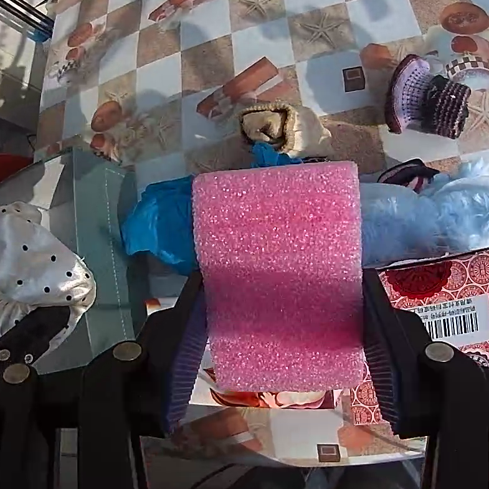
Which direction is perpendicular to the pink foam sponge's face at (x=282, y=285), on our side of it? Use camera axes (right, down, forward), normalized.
(-0.20, 0.23, -0.95)
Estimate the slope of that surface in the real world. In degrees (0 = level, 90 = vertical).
19°
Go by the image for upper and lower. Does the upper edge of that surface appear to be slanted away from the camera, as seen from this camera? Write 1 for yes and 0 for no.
0
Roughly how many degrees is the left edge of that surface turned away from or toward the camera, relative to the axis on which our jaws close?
Away by 6°
